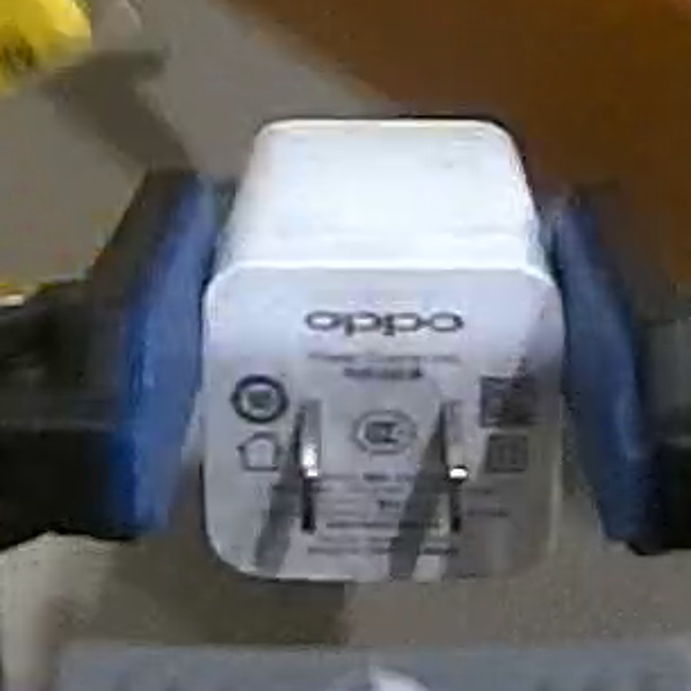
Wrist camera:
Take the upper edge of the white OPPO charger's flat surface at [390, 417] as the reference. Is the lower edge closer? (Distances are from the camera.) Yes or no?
no
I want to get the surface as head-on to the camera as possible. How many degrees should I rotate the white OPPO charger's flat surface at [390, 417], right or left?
turn it right by 1 deg
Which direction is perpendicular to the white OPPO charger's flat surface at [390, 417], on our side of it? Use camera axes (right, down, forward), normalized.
x=-0.04, y=0.51, z=-0.86
